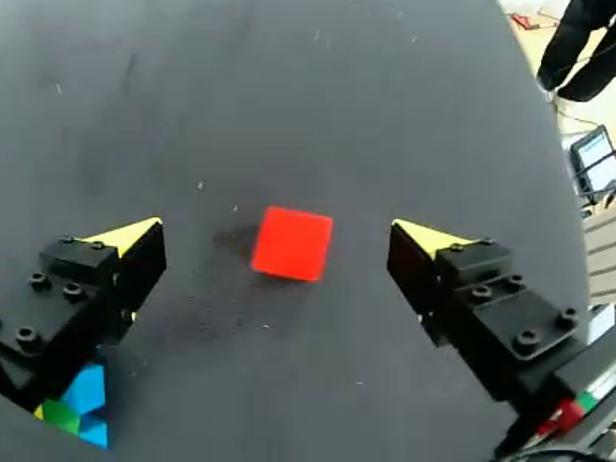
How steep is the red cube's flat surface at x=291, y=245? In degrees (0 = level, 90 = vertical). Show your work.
Normal (right, down, forward): [0.08, -0.15, -0.99]
Up: [0.05, -0.14, -0.99]
Result: 2°
